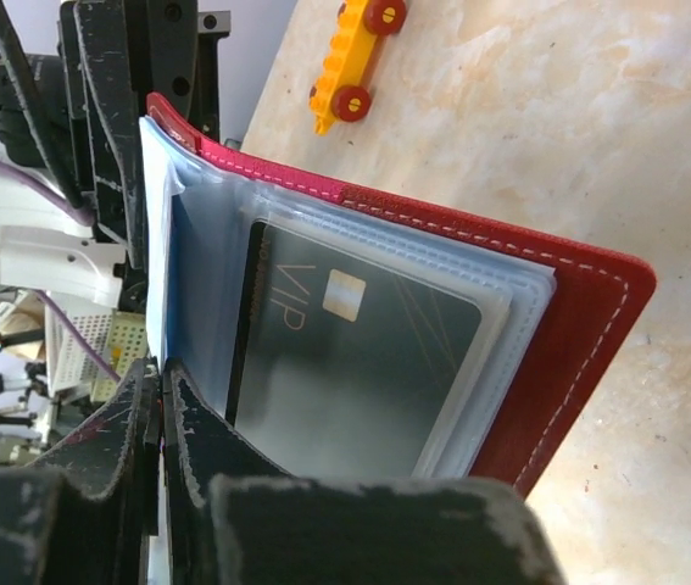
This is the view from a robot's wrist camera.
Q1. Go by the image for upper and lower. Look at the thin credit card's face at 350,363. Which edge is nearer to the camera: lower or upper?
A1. the upper edge

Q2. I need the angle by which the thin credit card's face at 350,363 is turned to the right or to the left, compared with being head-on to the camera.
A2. to the left by 30°

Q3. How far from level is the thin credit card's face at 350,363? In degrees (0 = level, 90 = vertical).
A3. 42°

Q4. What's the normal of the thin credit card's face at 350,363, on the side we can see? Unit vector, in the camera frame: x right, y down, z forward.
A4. (-0.44, 0.34, -0.83)

